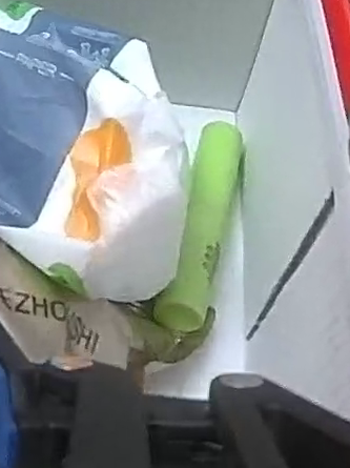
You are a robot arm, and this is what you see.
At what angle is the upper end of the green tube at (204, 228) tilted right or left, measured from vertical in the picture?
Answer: Right by 13 deg.
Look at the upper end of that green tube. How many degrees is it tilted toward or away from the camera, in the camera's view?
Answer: Away by 41 deg.
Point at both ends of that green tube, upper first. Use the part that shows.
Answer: (226, 123) and (178, 333)
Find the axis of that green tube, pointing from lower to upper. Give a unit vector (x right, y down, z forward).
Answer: x=0.19, y=-0.74, z=0.64
